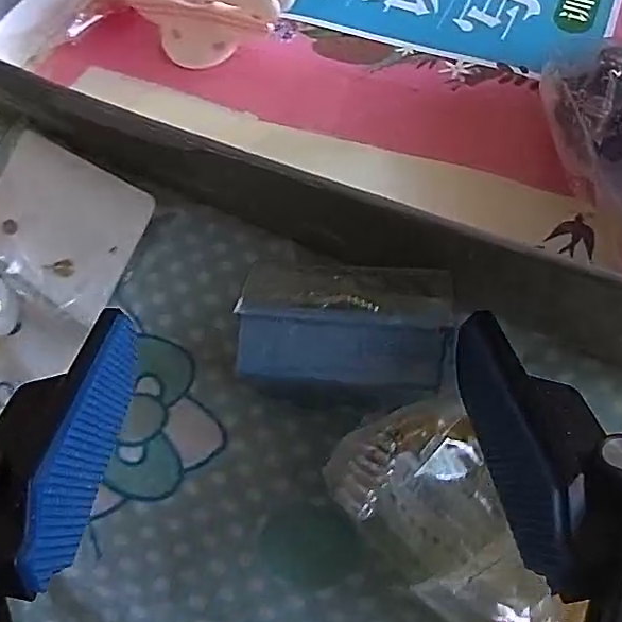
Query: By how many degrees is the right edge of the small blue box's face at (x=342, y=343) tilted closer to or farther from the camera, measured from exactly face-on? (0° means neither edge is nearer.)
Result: closer by 11 degrees
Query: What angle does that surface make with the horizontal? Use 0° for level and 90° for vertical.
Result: 26 degrees
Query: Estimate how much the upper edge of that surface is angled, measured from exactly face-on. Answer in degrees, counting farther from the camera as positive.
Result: -3
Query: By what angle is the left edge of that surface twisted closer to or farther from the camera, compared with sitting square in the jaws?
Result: farther by 15 degrees
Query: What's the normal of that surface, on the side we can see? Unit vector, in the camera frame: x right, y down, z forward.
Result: [-0.23, 0.00, -0.97]
